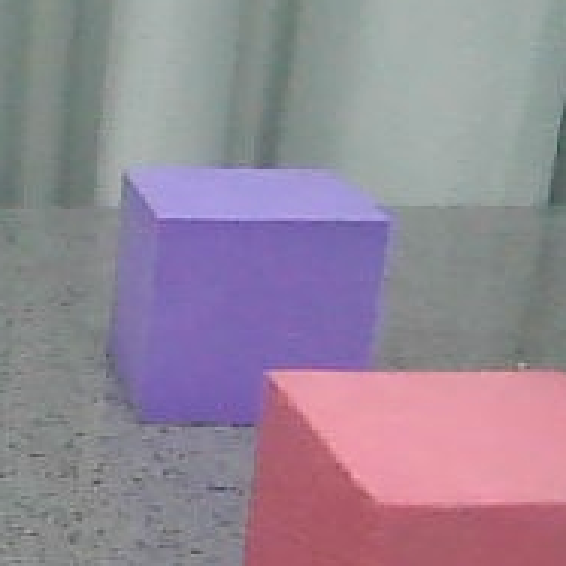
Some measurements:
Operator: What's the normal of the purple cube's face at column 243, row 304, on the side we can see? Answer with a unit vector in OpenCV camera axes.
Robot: (0.23, 0.29, -0.93)
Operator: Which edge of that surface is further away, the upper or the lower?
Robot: lower
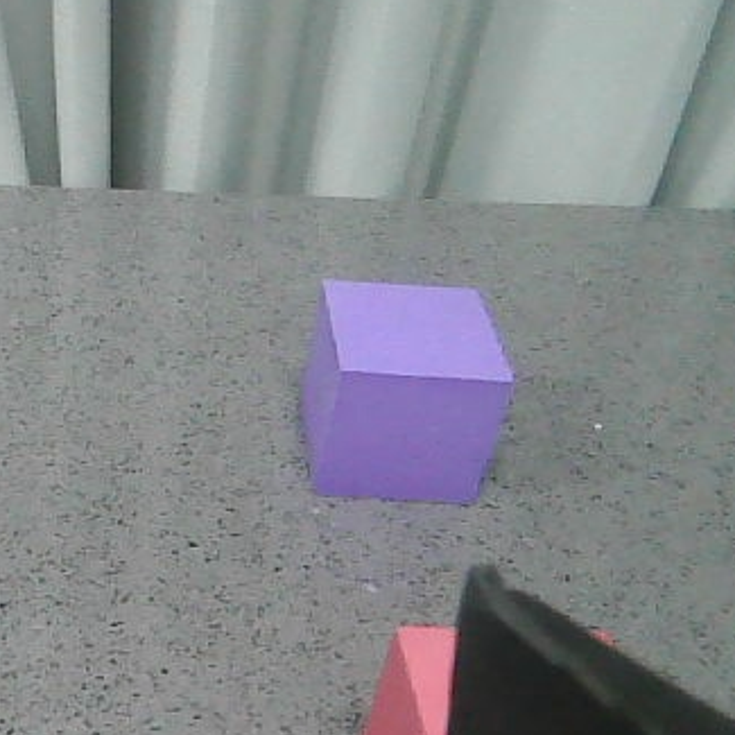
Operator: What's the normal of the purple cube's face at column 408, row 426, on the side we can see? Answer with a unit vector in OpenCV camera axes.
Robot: (0.13, 0.59, -0.80)
